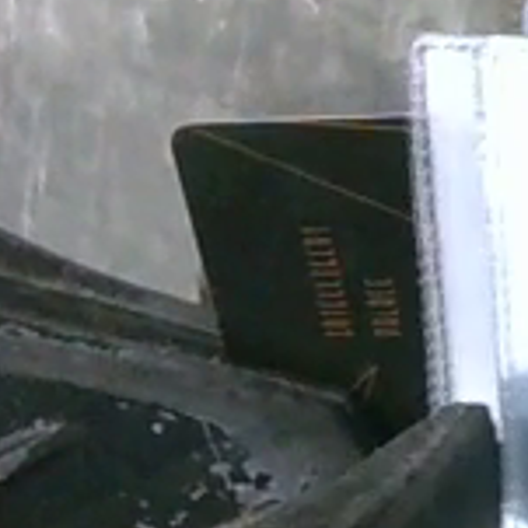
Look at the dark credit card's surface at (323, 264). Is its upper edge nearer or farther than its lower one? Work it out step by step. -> Normal (right, down, forward): (-0.26, 0.43, -0.87)
Result: nearer
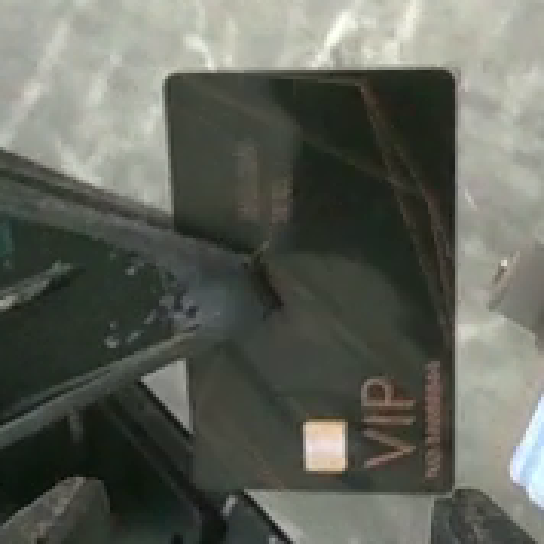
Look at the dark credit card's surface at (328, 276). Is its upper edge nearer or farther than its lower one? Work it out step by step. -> Normal (right, down, forward): (-0.21, 0.30, -0.93)
Result: nearer
